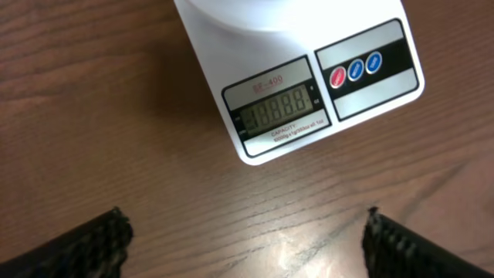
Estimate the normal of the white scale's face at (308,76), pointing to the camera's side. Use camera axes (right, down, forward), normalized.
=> (0.05, 0.12, -0.99)
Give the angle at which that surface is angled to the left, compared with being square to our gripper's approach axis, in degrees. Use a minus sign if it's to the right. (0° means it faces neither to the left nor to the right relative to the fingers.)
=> -3
